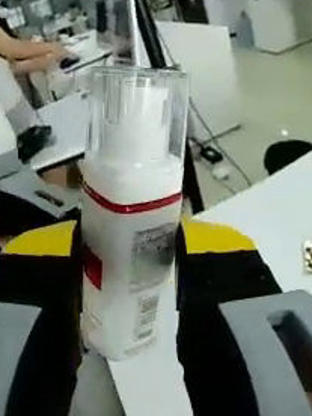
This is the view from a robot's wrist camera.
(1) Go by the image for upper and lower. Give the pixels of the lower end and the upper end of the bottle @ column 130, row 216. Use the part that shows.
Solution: column 115, row 359 and column 143, row 68
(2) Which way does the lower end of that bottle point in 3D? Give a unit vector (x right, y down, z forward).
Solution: x=-0.10, y=0.89, z=0.43
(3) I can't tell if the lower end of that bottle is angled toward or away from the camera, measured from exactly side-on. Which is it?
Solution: away from the camera
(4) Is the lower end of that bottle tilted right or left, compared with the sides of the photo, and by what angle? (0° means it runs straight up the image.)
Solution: left by 6 deg
